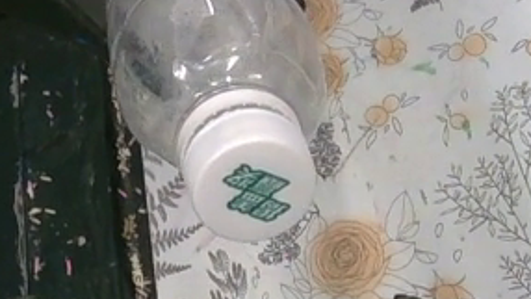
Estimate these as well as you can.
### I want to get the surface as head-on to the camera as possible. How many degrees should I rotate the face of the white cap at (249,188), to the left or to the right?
Turn it to the left by 10°.

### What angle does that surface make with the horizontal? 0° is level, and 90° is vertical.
59°.

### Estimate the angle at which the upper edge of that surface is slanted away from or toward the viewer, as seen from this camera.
Toward the viewer by 31°.

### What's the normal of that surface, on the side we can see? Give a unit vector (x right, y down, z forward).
(0.17, 0.46, -0.87)

